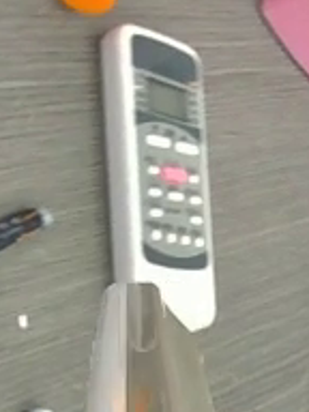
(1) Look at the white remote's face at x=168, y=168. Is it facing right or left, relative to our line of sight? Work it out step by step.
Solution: Normal (right, down, forward): (0.72, -0.20, -0.67)
Result: right
